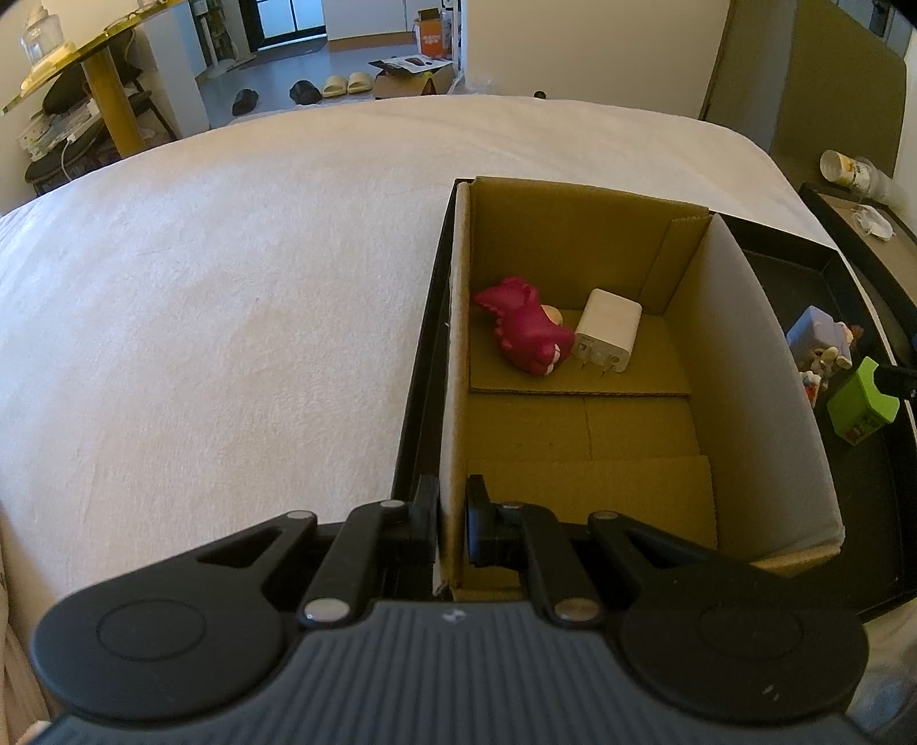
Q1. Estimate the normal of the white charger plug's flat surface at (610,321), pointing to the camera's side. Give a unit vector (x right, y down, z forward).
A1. (0.03, -0.53, -0.85)

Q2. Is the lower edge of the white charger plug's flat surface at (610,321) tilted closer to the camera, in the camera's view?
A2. Yes

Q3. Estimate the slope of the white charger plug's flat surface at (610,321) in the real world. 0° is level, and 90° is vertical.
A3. 3 deg

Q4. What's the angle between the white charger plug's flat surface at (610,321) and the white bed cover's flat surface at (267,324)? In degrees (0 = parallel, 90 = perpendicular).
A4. 3 deg

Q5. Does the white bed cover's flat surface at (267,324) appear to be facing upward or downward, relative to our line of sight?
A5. Up

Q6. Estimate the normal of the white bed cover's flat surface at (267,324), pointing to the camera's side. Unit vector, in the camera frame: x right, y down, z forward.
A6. (-0.02, -0.54, -0.84)

